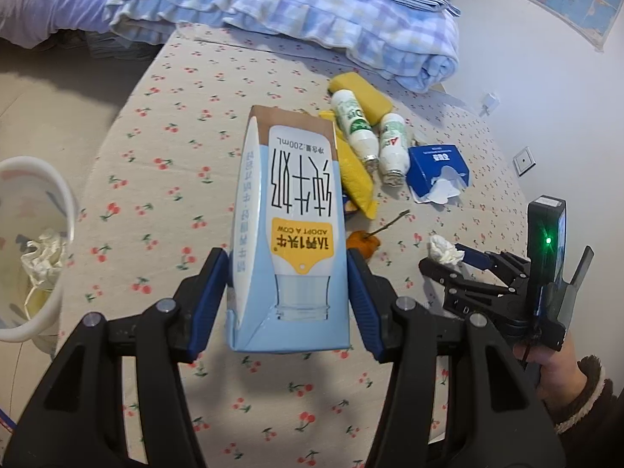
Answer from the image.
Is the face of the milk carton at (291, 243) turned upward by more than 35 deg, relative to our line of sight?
No.
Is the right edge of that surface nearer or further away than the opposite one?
Further away.
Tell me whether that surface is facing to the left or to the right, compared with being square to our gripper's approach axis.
Right.
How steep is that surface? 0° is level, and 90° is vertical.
8 deg.
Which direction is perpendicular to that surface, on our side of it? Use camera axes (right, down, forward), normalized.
(0.35, -0.27, -0.90)
